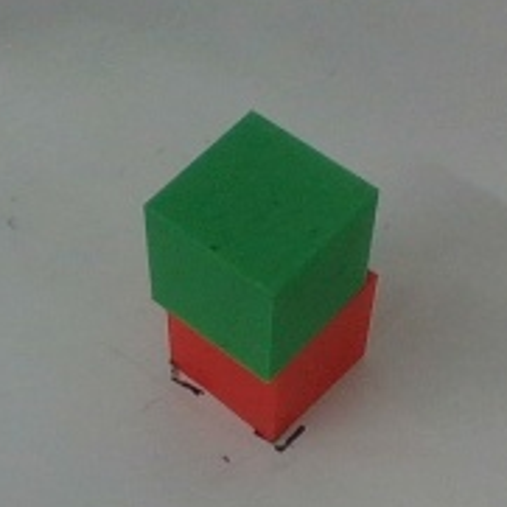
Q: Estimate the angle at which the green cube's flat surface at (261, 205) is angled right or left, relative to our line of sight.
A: left by 1 deg
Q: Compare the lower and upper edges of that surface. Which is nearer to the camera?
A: lower
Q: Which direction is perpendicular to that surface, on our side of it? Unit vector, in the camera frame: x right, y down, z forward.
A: (-0.02, -0.51, -0.86)
